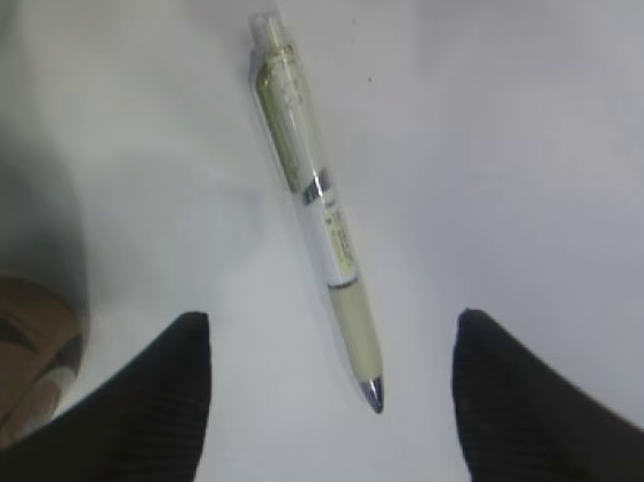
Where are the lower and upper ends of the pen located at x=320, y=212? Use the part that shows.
x=387, y=411 and x=254, y=15

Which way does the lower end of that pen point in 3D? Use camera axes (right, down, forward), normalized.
x=0.31, y=0.92, z=0.25

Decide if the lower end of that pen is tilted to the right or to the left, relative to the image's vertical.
Right

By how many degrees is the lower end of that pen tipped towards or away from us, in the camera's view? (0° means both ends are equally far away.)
13° away

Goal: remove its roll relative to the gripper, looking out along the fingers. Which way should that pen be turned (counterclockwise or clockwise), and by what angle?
Turn it 19° CW

